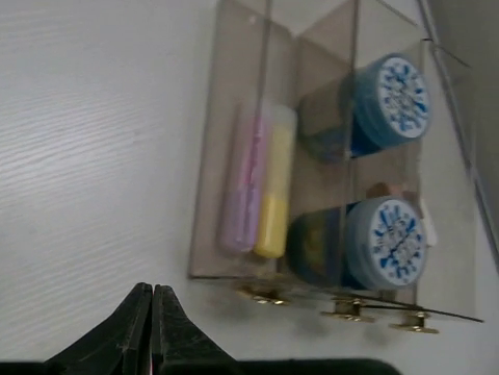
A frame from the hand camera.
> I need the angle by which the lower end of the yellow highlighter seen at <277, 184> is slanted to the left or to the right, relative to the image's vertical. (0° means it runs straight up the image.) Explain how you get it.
Ends: lower <268, 257>; upper <286, 105>
Result: 7° left.
